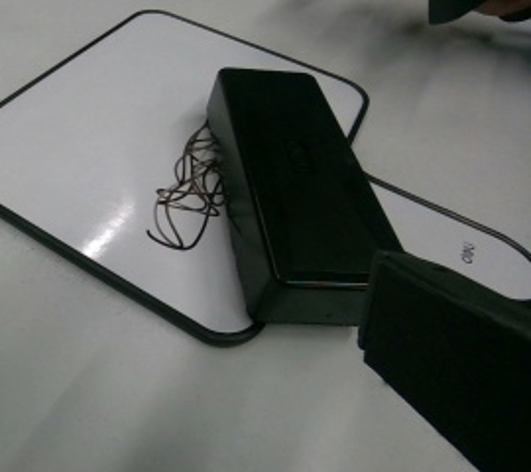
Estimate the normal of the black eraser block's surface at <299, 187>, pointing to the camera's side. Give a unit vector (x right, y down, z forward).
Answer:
(0.33, -0.61, -0.72)
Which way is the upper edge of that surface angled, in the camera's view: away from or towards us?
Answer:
Away
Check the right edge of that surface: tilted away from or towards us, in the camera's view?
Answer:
Away
